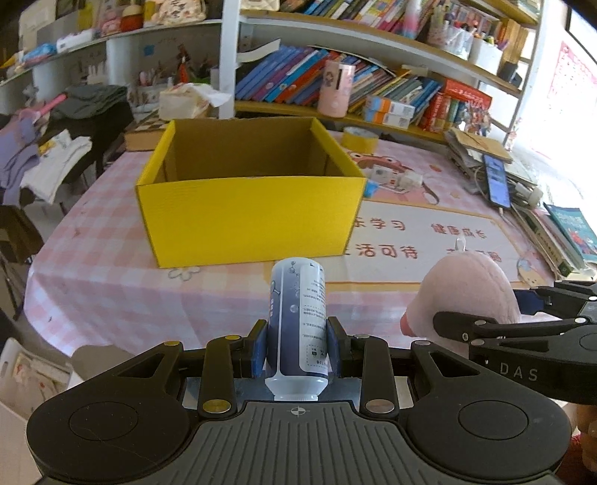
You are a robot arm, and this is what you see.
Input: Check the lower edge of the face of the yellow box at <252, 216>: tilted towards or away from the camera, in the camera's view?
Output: Away from the camera
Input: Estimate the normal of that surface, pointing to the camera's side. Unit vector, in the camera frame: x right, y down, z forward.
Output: (0.23, 0.67, -0.71)
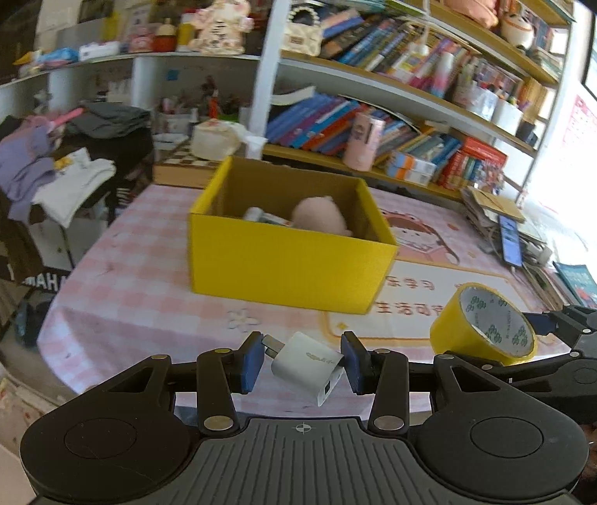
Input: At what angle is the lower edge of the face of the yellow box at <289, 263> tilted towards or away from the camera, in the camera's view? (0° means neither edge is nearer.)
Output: 38° away from the camera
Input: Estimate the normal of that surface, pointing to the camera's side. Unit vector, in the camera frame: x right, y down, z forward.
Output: (0.02, 0.58, -0.81)
